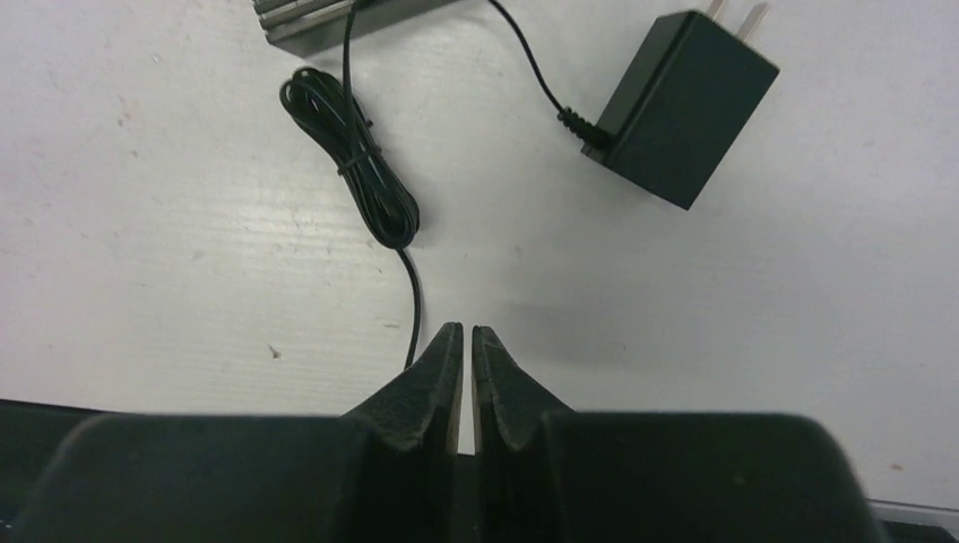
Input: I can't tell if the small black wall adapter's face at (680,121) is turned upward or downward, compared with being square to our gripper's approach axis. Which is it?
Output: upward
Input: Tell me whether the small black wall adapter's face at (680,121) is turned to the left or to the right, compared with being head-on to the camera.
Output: to the right
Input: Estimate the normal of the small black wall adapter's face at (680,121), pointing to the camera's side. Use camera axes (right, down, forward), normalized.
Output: [0.09, 0.32, -0.94]
